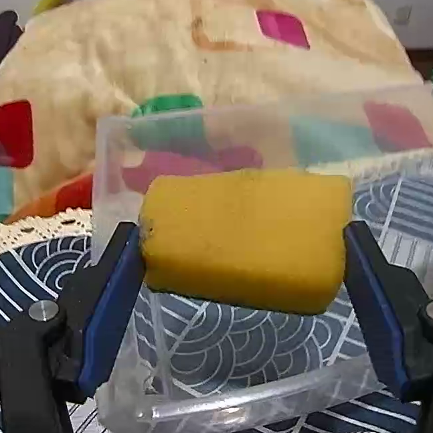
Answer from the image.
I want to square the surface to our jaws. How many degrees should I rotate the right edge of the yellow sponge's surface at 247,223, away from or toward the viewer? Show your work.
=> Normal (right, down, forward): (-0.03, -0.48, -0.88)
Line between the fingertips: (1.00, 0.01, -0.06)
Result: Turn it toward the viewer by 1 degree.
